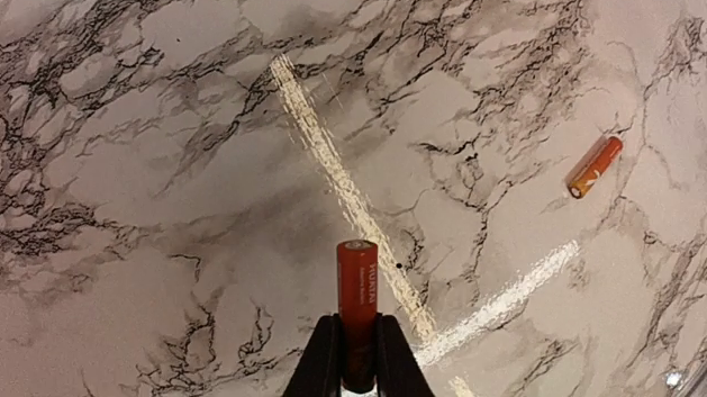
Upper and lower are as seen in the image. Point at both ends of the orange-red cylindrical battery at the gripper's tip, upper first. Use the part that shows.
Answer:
(358, 240) and (359, 393)
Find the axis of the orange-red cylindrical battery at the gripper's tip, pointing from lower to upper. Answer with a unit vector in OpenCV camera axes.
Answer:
[-0.01, -0.99, -0.12]
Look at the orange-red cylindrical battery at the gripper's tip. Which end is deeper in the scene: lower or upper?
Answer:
Lower
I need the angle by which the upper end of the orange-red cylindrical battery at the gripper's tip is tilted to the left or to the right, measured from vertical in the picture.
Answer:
1 degree left
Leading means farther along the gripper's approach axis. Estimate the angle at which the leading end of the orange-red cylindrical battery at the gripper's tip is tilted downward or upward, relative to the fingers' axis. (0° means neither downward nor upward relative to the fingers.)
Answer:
64 degrees up
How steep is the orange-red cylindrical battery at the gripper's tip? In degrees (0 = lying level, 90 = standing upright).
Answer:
9 degrees
